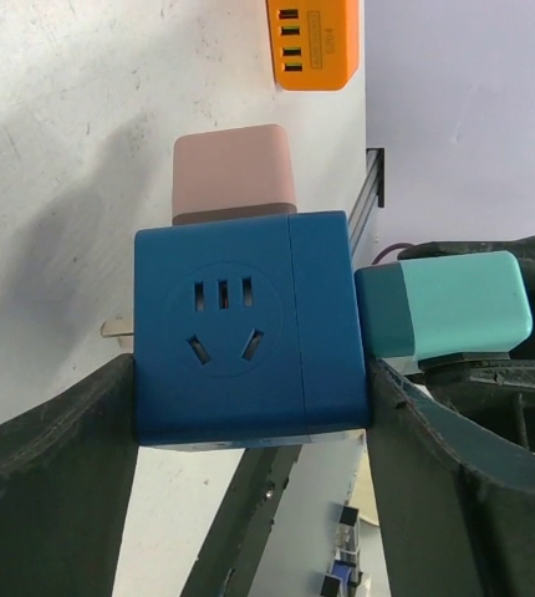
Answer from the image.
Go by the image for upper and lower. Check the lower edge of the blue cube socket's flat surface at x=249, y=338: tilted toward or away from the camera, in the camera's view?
toward
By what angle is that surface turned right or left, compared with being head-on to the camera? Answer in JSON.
{"direction": "left", "degrees": 5}
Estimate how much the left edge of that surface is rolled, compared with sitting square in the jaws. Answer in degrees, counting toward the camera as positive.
-2
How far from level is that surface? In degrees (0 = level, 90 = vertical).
77°
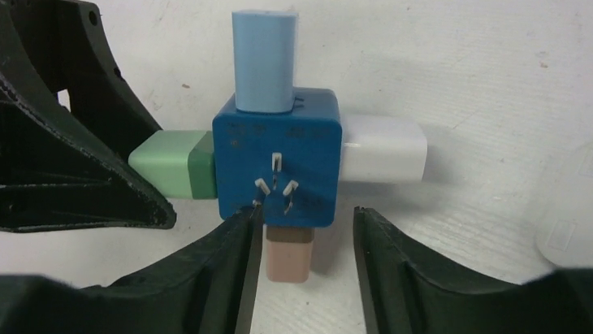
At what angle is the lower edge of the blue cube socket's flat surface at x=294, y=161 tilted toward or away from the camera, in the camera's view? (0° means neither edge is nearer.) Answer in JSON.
{"direction": "away", "degrees": 19}
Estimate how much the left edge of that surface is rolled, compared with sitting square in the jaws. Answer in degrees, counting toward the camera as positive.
-5
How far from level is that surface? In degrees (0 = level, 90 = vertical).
44°
